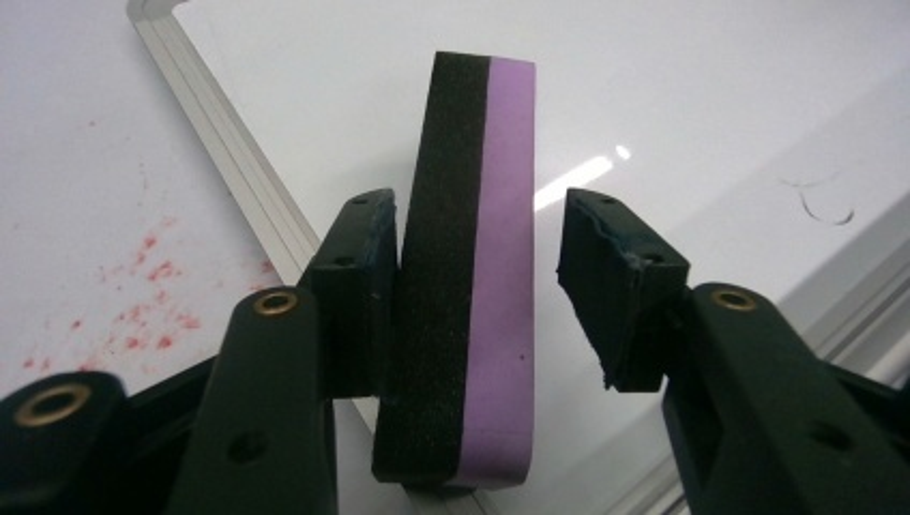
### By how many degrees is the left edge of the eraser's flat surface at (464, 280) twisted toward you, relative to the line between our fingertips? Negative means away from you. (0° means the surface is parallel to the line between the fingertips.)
1

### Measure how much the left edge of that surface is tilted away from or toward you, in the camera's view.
Toward by 3°

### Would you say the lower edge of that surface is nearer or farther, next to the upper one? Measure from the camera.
Nearer

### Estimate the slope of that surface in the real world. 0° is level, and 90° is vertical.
4°

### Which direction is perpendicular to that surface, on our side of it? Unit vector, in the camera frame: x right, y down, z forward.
[0.02, -0.43, -0.90]

